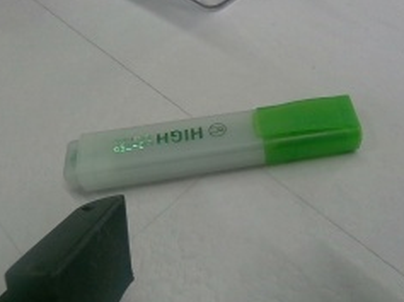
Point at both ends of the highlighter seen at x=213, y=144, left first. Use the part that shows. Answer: x=62, y=169 and x=359, y=120
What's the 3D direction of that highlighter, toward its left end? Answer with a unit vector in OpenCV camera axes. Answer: (-0.98, 0.17, 0.07)
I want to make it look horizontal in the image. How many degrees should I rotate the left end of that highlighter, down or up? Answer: Turn it up by 9°.
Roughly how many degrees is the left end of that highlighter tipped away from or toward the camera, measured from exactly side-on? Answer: Away from the camera by 3°.
